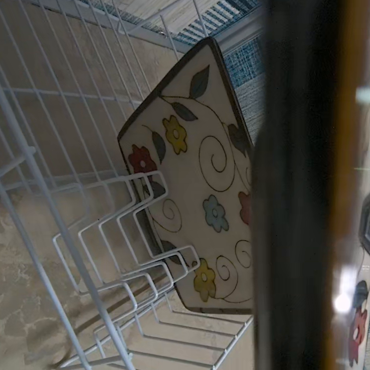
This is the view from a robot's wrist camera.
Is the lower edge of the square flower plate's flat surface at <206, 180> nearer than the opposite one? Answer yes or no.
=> no
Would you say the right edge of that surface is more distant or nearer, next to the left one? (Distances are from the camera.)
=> nearer
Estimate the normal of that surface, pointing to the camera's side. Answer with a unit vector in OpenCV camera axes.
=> (-0.83, 0.27, -0.50)
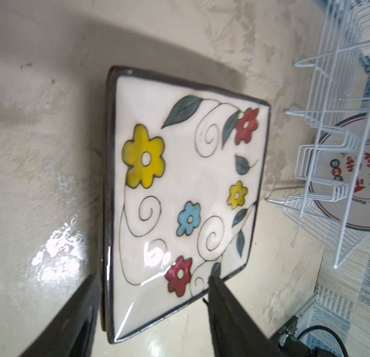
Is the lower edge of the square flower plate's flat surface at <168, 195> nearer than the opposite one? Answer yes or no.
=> no
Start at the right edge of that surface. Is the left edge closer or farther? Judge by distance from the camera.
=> closer
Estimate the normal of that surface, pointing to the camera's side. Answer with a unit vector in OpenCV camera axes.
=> (0.69, 0.23, -0.69)
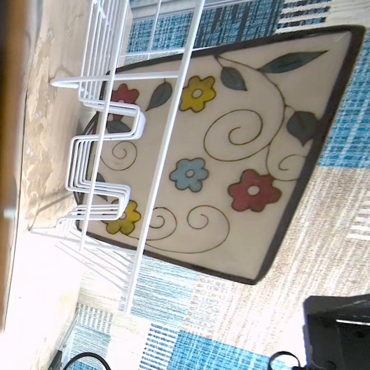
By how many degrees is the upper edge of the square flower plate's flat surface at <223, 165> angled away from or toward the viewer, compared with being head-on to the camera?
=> 4 degrees away
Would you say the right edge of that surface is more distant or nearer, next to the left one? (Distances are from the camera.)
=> nearer
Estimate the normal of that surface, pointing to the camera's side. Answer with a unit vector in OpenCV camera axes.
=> (-0.38, -0.03, -0.92)
